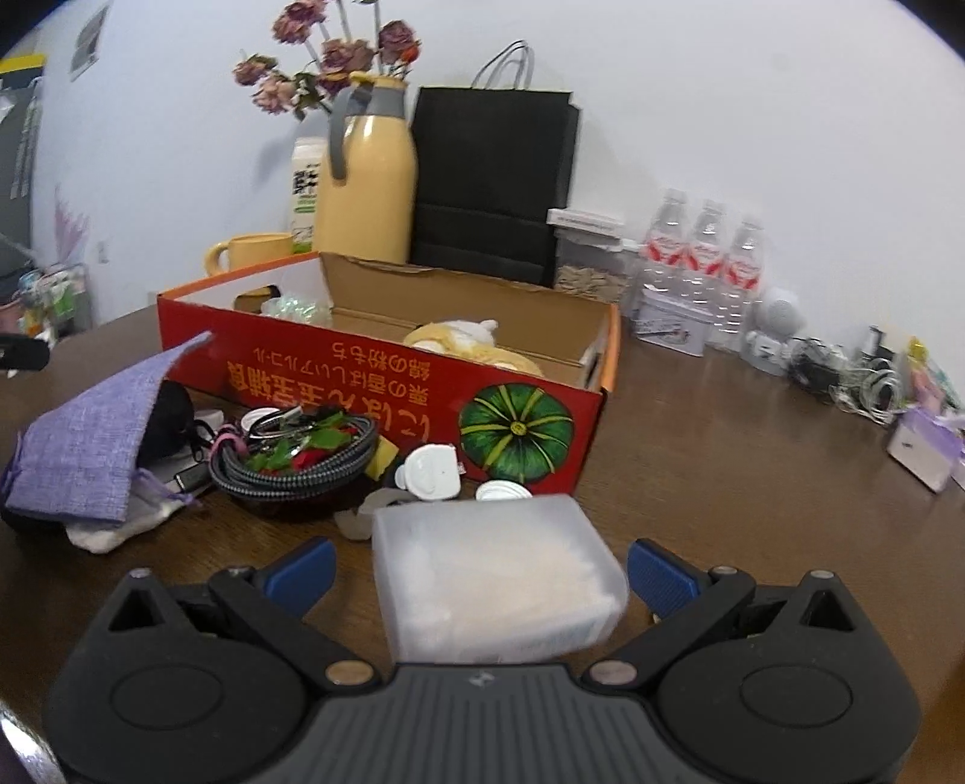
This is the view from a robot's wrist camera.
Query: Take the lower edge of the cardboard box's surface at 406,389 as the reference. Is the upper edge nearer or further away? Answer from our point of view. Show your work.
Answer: Normal (right, down, forward): (-0.29, 0.40, -0.87)
Result: nearer
